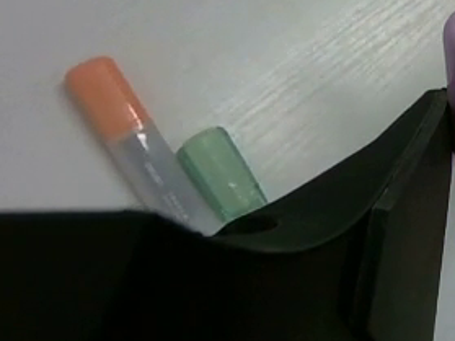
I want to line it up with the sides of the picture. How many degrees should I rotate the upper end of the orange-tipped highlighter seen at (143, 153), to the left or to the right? Turn it right by 36 degrees.
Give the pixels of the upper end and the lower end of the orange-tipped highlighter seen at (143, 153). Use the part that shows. (79, 65) and (205, 238)
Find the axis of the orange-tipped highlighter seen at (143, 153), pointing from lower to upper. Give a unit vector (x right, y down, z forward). x=-0.56, y=-0.82, z=-0.09
